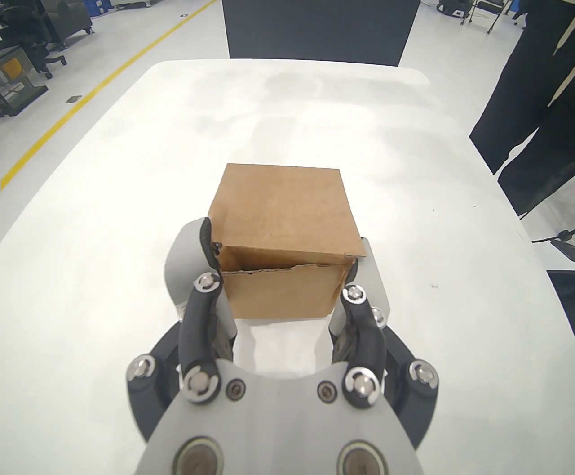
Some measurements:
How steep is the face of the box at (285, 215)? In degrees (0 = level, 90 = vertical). 12°
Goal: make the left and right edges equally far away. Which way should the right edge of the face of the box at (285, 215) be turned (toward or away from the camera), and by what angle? turn it 4° toward the camera
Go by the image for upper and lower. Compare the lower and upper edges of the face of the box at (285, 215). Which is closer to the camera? lower
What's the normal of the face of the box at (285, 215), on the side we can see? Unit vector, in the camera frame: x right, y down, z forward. (0.05, -0.69, -0.72)
